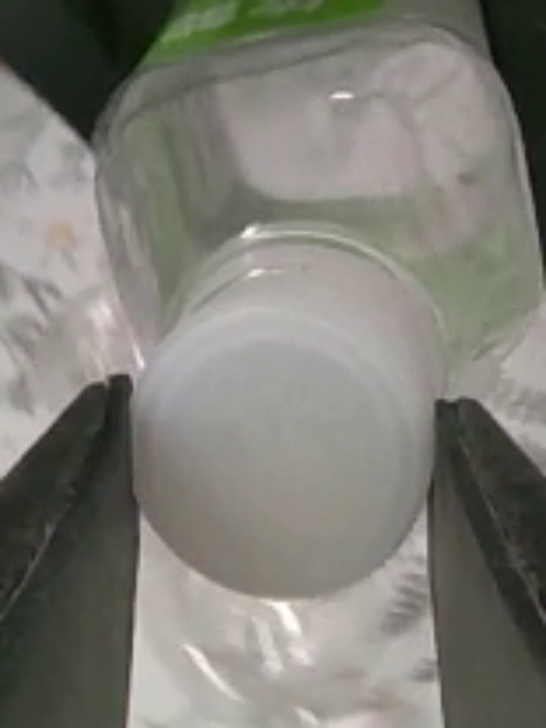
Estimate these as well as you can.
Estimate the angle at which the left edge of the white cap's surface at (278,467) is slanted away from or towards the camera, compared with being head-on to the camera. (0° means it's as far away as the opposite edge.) 3 degrees away.
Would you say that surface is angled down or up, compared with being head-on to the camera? Down.
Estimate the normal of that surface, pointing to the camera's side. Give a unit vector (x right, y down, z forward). [-0.05, 0.35, -0.93]
